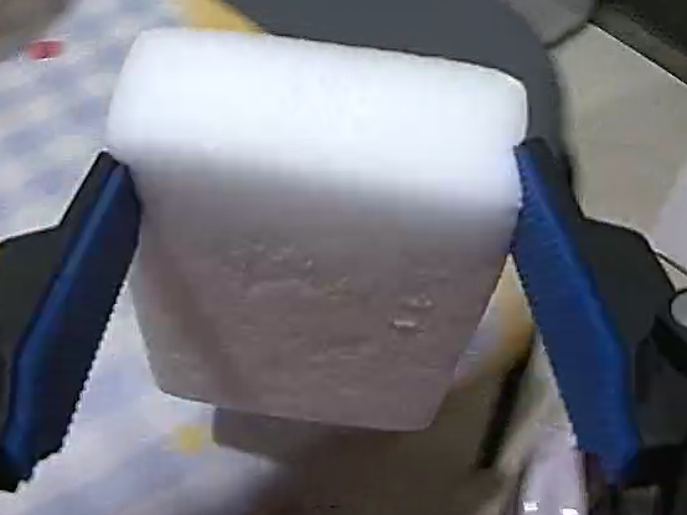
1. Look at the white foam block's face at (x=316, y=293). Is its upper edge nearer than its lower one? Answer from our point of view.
yes
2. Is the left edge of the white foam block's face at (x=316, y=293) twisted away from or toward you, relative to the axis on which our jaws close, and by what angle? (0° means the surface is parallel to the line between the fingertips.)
away from me by 7 deg
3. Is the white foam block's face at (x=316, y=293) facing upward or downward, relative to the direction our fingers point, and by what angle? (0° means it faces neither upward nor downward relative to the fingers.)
downward by 21 deg
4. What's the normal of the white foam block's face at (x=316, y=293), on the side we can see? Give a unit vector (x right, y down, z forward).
[-0.09, 0.83, -0.55]
